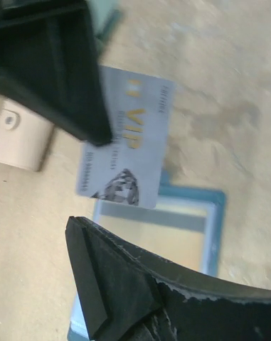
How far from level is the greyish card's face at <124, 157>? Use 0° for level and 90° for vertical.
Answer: 48°.
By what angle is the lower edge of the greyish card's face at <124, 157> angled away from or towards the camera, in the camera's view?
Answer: Away by 4°.
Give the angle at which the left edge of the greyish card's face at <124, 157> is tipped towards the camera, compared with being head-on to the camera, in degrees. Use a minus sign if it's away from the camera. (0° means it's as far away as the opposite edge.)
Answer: 25
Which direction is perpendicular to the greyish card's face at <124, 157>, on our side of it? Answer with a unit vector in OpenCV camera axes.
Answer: (0.44, 0.10, -0.89)
